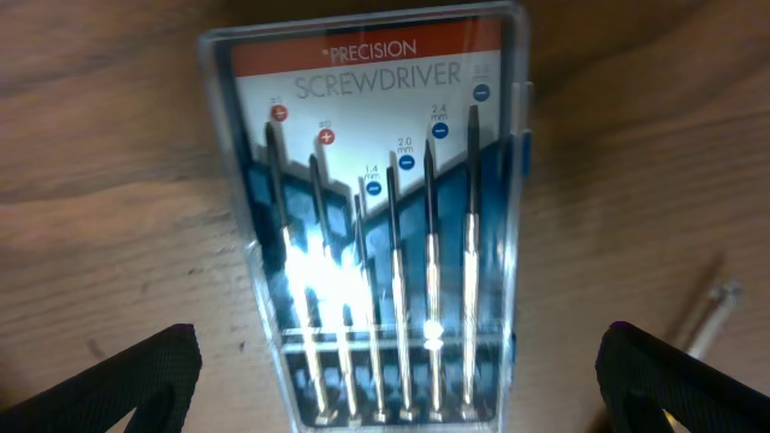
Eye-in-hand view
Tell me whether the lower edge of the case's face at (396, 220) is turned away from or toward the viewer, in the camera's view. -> away from the viewer
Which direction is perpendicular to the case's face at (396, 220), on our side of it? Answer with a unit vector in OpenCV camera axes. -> x=-0.01, y=0.32, z=-0.95
